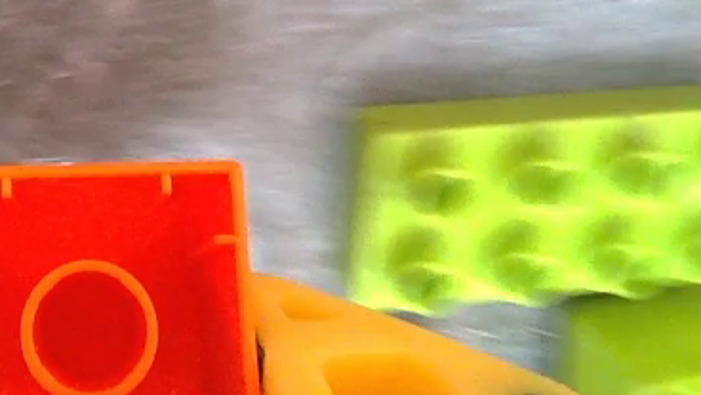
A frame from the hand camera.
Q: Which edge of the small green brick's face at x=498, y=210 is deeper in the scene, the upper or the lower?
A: The lower edge.
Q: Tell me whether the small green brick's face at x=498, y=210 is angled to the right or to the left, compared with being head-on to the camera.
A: To the right.
